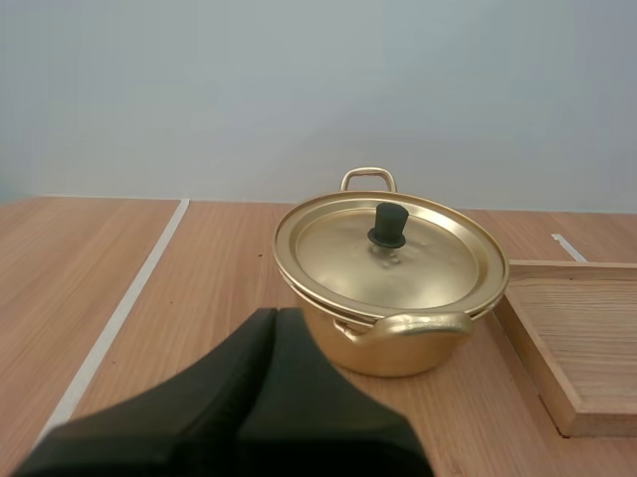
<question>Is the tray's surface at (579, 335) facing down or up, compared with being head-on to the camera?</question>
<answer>up</answer>
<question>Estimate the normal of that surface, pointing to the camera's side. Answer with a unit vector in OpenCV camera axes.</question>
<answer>(0.04, -0.85, -0.53)</answer>
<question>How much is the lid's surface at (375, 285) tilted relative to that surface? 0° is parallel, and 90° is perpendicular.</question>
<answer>1 degree</answer>
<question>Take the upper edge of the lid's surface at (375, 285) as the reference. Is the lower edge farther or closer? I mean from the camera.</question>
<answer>closer</answer>
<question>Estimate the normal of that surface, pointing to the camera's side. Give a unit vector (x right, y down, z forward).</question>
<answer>(0.04, -0.84, -0.54)</answer>
